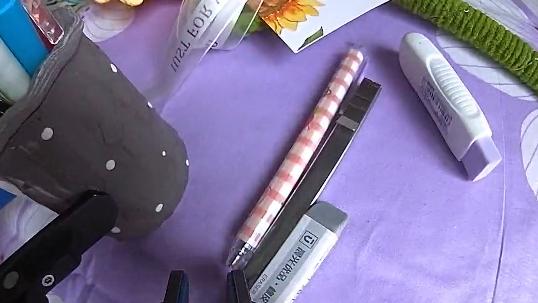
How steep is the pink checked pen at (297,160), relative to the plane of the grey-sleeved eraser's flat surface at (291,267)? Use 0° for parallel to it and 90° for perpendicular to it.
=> 1 degree
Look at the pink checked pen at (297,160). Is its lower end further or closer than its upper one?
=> closer
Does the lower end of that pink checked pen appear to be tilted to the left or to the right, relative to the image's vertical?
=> left
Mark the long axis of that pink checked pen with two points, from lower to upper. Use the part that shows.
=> (229,266) and (359,51)
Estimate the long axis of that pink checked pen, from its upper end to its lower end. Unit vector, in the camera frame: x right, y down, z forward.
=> [-0.52, 0.80, -0.30]
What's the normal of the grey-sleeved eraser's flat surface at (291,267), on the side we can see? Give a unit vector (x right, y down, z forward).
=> [-0.20, -0.47, -0.86]
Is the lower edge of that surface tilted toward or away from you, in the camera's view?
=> toward
